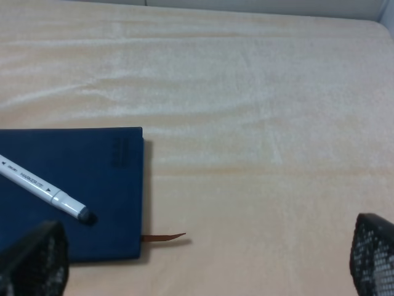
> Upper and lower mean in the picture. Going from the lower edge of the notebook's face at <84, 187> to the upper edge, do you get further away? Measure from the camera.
yes
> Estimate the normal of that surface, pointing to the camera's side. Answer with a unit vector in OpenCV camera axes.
[0.06, -0.60, -0.80]
